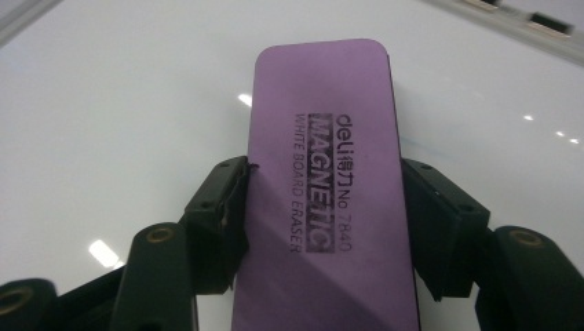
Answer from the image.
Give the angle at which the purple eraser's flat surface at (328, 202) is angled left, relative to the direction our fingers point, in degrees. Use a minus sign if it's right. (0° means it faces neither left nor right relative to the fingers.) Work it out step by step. Normal (right, down, forward): x=-0.13, y=-0.30, z=-0.94
Fingers: x=-0.01, y=-0.31, z=0.95
Result: 10
